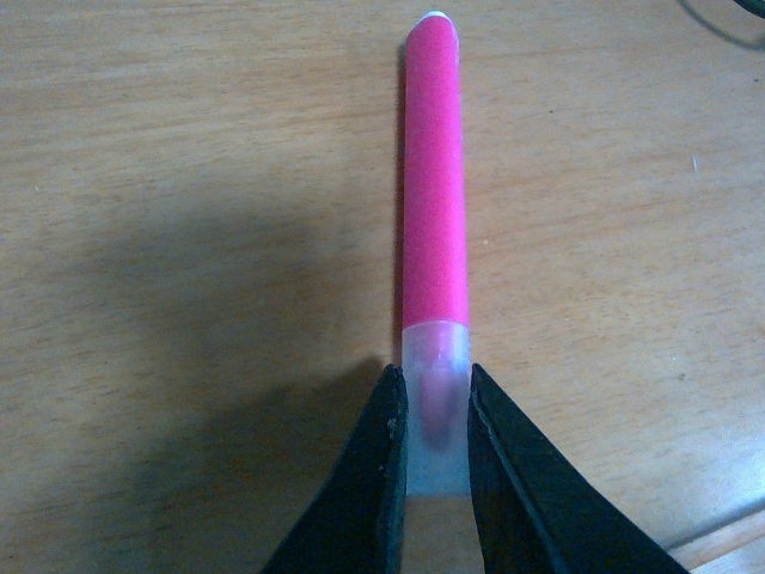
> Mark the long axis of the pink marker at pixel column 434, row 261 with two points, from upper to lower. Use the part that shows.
column 430, row 12 and column 437, row 495
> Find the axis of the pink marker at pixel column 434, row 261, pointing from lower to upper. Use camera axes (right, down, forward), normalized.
x=0.03, y=-0.91, z=0.41
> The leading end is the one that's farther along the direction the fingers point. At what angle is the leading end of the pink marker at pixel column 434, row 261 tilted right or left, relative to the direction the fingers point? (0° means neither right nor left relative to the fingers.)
Right by 1 deg
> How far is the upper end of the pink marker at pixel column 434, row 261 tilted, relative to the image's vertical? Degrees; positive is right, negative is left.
-1
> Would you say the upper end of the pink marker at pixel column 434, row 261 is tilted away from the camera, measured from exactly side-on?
Yes
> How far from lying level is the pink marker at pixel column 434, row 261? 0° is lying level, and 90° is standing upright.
0 deg
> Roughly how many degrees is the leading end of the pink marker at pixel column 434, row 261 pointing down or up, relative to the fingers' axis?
Up by 37 deg
